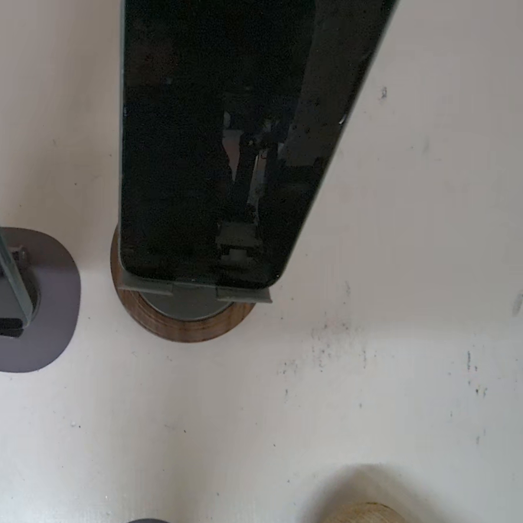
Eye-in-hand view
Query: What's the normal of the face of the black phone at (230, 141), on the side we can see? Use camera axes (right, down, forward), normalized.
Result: [0.13, 0.64, -0.76]
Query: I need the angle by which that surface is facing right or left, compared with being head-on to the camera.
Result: right by 6°
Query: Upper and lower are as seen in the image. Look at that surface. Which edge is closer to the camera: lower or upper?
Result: the upper edge
